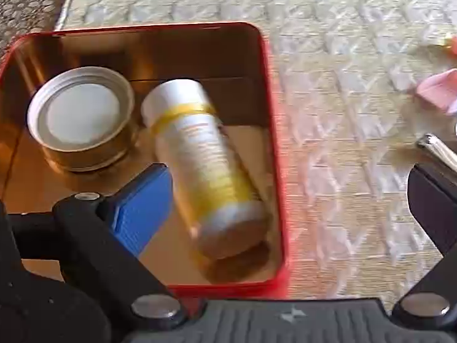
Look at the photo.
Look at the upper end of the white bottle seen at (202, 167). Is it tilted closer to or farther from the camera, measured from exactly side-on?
farther
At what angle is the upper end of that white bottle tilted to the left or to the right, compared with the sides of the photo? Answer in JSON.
{"direction": "left", "degrees": 25}
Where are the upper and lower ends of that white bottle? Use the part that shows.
(164, 82) and (243, 251)
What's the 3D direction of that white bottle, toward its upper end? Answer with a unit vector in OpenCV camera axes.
x=-0.38, y=-0.76, z=0.53
